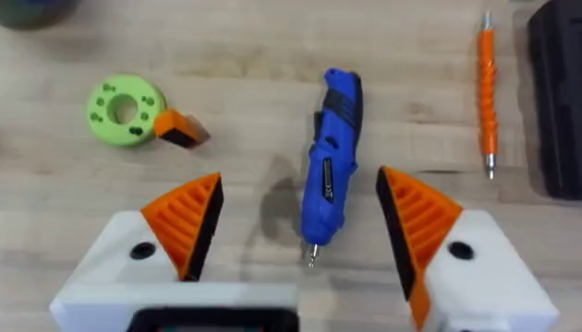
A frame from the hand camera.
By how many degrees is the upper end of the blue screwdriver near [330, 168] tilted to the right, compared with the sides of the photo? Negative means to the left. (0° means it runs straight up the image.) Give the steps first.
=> Ends: upper [349, 70]; lower [311, 267]
Result: 11
